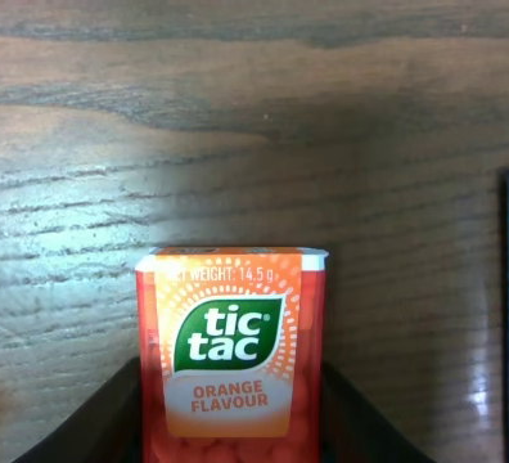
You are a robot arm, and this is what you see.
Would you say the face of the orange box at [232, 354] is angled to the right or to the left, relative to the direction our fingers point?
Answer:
To the right.
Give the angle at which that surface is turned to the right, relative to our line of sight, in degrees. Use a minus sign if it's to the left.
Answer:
5
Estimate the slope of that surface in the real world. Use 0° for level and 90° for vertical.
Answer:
1°.
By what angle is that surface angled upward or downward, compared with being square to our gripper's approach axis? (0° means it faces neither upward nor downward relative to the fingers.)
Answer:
Upward by 25°.
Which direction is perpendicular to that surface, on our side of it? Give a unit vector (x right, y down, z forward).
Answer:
x=0.14, y=0.04, z=-0.99
